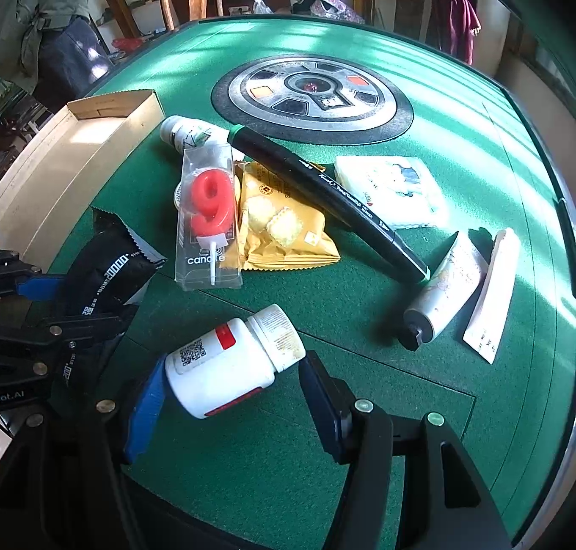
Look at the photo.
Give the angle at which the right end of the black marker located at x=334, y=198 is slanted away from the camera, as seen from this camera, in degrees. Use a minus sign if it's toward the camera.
6

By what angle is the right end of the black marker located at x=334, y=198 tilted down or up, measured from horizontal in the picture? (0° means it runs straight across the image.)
down by 37°

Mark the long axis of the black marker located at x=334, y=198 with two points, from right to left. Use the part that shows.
x=426, y=281 and x=229, y=132

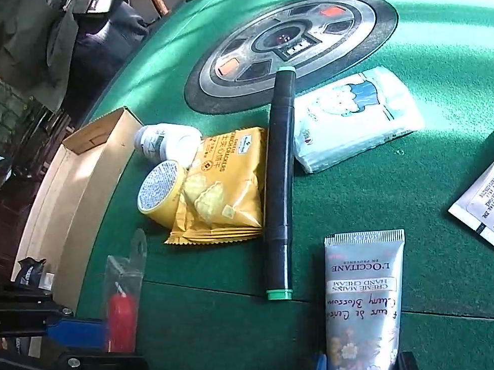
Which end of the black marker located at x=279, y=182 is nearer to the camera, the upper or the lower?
lower

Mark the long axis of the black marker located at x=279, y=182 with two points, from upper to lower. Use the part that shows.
x=287, y=66 and x=279, y=300

